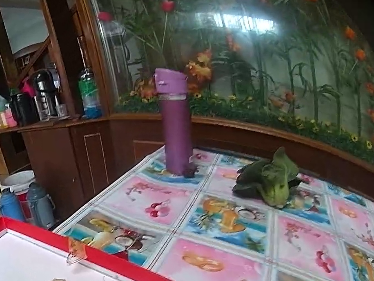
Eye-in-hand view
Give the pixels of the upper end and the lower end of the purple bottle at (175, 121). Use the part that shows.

(167, 68) and (179, 174)

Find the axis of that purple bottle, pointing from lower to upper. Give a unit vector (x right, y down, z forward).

x=-0.02, y=-0.97, z=-0.26

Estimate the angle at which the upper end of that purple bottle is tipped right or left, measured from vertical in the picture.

Left by 7 deg

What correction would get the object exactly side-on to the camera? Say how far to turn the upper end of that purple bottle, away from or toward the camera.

Turn it away from the camera by 11 deg

